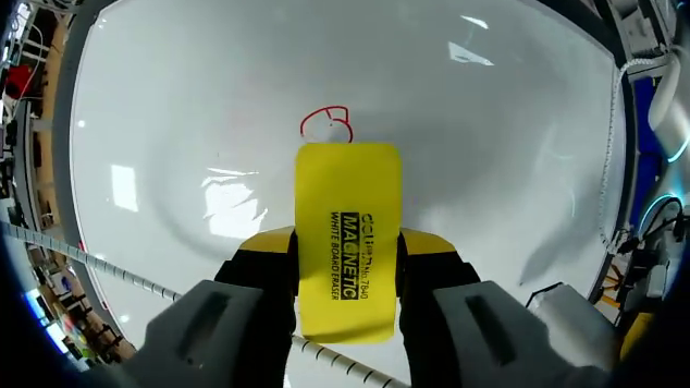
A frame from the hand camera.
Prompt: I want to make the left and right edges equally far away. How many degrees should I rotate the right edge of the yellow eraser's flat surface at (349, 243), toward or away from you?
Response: Turn it 1° toward me.

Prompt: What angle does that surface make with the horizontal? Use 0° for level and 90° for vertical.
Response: 10°.

